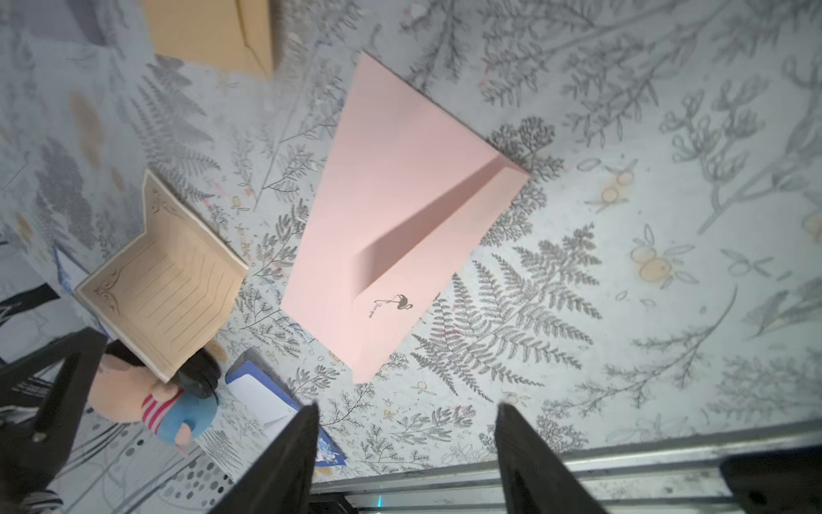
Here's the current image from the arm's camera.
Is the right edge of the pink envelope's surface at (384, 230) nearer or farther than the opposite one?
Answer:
Nearer
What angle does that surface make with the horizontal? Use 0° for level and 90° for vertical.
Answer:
1°
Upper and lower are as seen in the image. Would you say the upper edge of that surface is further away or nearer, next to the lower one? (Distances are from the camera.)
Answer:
Nearer
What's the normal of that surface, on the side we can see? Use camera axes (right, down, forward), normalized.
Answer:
[-0.38, 0.42, -0.82]
